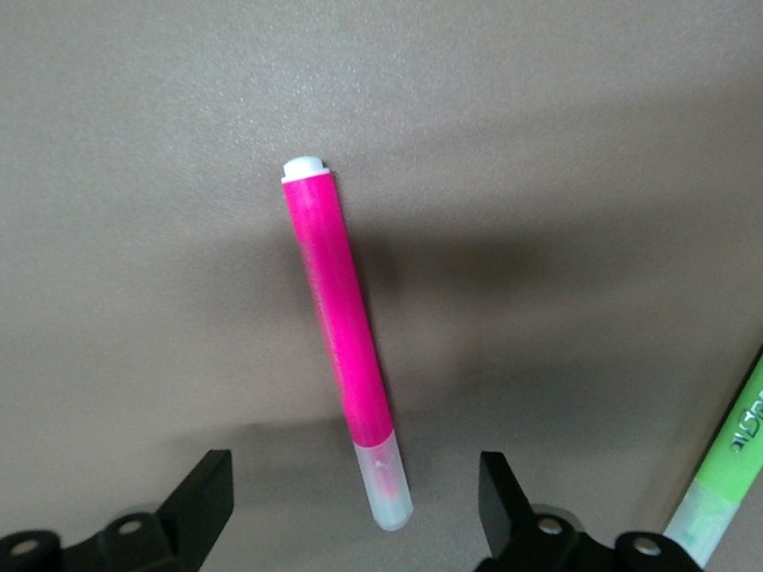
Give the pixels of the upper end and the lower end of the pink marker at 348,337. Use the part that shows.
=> 301,157 and 397,528
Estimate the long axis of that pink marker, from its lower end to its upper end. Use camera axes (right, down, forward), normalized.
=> x=-0.22, y=-0.94, z=-0.25
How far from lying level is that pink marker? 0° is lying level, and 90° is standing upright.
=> 1°.
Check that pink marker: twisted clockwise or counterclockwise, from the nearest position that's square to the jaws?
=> Counterclockwise.
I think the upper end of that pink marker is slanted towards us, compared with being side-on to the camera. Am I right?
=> Yes.
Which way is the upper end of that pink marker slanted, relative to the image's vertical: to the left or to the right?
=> To the left.
